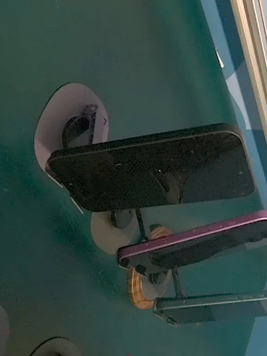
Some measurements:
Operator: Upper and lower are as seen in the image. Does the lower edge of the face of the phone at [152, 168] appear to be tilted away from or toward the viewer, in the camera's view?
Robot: away
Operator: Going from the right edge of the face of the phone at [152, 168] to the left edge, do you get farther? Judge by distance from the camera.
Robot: yes
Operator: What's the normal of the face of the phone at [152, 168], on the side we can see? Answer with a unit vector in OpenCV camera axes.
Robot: (-0.18, 0.78, -0.60)
